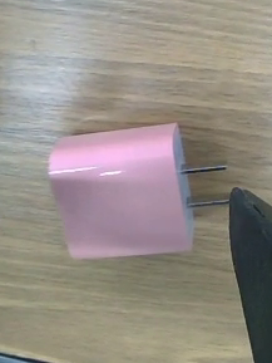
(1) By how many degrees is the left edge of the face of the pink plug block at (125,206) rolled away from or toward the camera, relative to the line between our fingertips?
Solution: away by 9°
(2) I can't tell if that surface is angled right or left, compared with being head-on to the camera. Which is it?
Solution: left
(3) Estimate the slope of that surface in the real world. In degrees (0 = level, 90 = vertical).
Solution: 1°
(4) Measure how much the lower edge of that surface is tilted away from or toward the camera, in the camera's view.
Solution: away by 27°
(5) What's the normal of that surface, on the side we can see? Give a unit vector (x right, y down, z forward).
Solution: x=-0.14, y=0.41, z=-0.90
